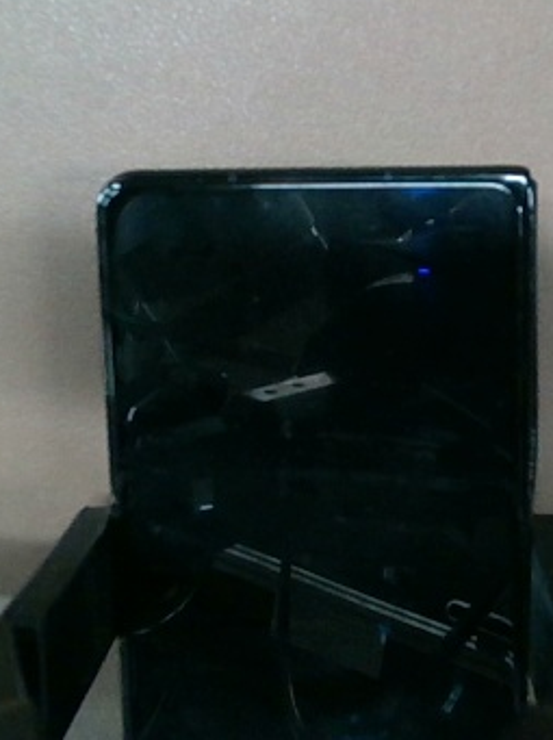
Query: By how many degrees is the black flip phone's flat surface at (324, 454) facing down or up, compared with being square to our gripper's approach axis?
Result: Down by 1 degree
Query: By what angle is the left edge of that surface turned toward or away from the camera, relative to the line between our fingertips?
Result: Away from the camera by 4 degrees
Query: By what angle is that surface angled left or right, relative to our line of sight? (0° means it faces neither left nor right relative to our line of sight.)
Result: Left by 8 degrees
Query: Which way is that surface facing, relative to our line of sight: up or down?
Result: Down
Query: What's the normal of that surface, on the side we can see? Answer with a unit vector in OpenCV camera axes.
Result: (-0.18, 0.27, -0.95)
